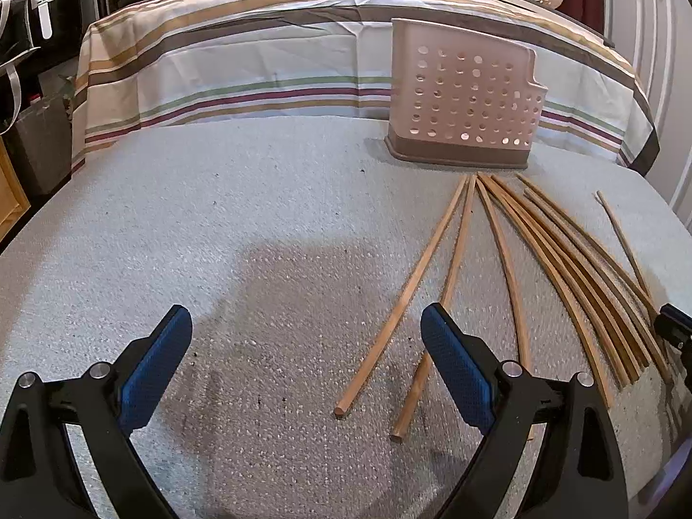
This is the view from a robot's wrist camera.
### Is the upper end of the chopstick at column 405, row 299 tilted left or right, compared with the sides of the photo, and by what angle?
28 degrees right

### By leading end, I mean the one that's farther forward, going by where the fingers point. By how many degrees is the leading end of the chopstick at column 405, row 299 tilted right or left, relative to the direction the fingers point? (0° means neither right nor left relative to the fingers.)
39 degrees right

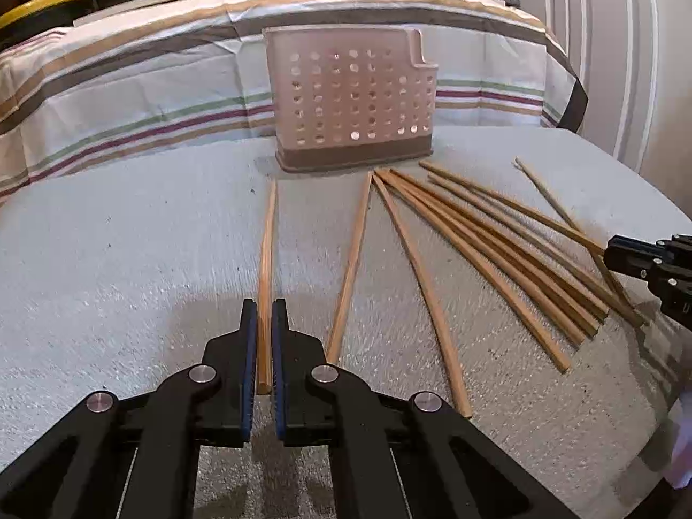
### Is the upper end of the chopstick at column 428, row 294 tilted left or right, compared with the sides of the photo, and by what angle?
21 degrees left

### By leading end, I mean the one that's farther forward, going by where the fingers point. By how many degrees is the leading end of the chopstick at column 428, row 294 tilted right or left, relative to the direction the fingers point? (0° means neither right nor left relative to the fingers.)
5 degrees right

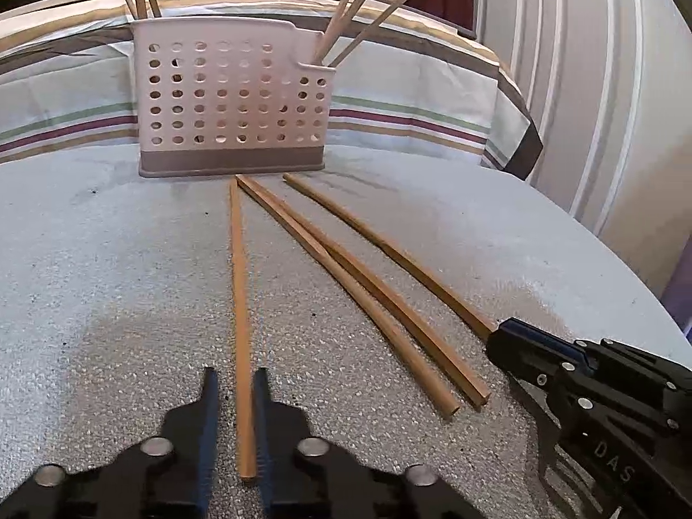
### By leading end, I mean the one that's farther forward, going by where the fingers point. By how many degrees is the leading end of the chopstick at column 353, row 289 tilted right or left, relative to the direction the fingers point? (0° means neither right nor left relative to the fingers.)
22 degrees left

